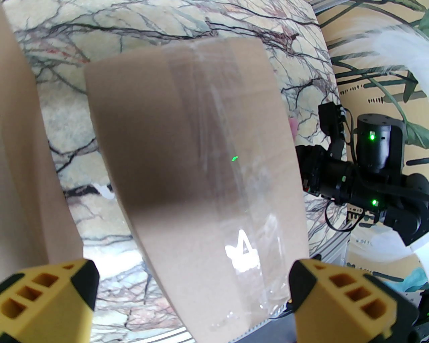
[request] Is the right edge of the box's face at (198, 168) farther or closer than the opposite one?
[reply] Farther.
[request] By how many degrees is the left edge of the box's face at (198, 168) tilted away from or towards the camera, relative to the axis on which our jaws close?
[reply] 22° towards.
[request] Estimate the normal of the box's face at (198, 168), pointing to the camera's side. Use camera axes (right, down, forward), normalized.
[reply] x=0.50, y=0.07, z=-0.86
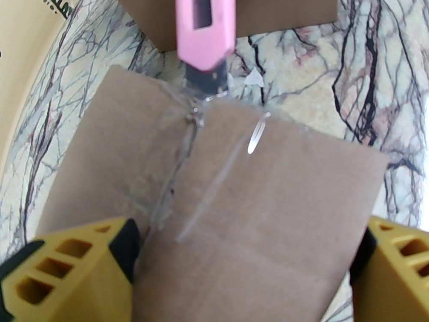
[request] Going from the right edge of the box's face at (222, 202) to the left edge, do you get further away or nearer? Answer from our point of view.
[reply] Further away.
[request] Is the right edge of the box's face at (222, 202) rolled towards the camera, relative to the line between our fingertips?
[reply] Yep.
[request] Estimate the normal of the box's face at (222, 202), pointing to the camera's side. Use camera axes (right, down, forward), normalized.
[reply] x=-0.32, y=-0.25, z=-0.91
